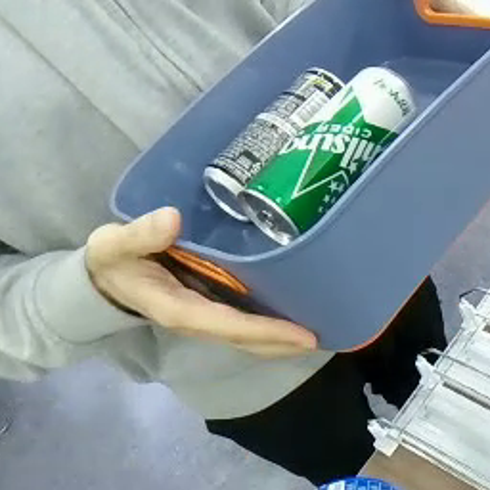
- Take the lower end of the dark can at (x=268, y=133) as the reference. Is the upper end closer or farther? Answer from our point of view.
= farther
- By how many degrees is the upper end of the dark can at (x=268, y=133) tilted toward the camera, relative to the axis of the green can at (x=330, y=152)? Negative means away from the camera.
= 0
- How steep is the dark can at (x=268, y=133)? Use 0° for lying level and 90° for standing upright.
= 2 degrees
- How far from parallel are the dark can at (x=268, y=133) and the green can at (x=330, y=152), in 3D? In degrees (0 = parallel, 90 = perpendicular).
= 2 degrees
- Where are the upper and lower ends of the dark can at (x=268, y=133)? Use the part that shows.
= (x=330, y=71) and (x=208, y=198)
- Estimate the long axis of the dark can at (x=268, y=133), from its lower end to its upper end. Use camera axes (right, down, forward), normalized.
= (0.63, -0.74, 0.22)
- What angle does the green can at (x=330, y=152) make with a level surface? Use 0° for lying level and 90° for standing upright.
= 0 degrees
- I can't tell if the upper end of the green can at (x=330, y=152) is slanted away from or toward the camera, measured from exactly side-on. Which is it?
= away
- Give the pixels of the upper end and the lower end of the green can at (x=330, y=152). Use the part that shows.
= (x=404, y=80) and (x=258, y=226)
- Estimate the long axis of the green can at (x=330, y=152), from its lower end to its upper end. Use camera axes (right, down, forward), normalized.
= (0.65, -0.72, 0.23)
